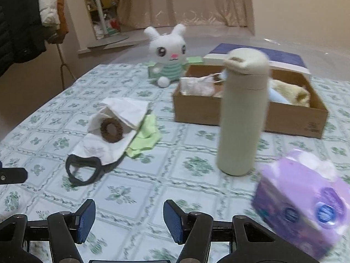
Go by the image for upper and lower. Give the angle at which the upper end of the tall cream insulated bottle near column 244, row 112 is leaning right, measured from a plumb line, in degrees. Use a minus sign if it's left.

2

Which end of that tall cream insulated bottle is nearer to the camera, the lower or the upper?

Upper

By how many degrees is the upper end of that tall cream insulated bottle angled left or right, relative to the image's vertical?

Right by 8 degrees

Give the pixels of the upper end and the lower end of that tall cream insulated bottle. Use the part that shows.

column 250, row 48 and column 231, row 175

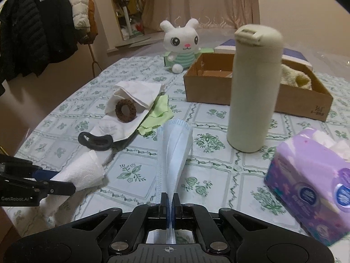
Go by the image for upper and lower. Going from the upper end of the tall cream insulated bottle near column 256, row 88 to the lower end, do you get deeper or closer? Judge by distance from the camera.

Deeper

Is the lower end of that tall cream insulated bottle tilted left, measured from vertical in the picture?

Yes

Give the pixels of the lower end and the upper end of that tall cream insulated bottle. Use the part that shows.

column 242, row 151 and column 261, row 25

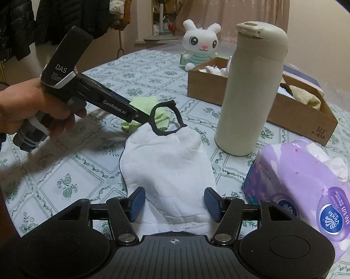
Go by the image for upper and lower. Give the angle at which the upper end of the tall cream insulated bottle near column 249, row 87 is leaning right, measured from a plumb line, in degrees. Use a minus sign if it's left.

0

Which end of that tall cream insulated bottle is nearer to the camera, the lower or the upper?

Upper

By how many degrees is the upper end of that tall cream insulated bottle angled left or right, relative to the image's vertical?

Right by 14 degrees

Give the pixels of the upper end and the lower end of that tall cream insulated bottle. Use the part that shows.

column 262, row 21 and column 229, row 154

